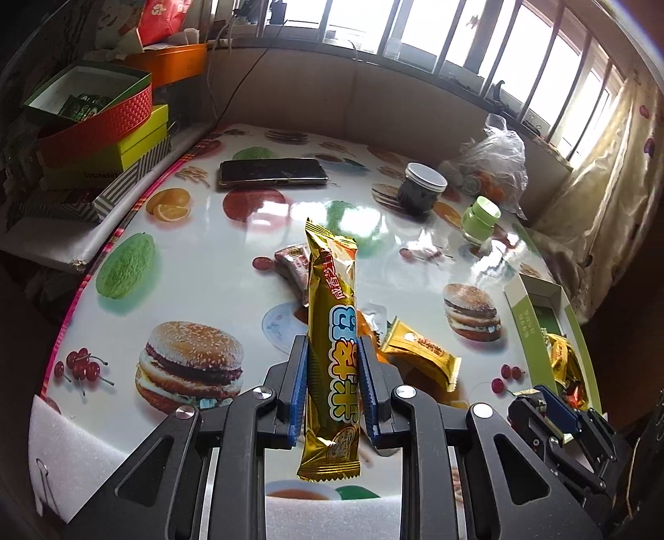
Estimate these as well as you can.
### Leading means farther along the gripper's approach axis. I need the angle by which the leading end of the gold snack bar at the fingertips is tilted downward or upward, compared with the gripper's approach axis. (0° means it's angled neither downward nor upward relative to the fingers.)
46 degrees up

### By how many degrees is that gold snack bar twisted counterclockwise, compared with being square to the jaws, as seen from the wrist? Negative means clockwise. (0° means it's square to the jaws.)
0

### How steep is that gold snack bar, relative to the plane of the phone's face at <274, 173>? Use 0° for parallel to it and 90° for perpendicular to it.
9 degrees

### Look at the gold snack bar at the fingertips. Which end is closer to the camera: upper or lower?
Lower

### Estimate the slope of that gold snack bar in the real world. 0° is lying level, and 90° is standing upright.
10 degrees

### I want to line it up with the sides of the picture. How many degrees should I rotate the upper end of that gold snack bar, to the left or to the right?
0 degrees

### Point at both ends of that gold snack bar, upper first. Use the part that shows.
<331, 219> and <331, 480>

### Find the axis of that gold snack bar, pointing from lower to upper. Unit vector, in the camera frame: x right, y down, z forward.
(0.00, -0.86, 0.51)

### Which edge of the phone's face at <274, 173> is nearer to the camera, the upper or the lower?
Lower

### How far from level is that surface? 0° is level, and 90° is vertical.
1 degree

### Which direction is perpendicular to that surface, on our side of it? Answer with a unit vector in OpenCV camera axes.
(0.21, -0.62, -0.75)

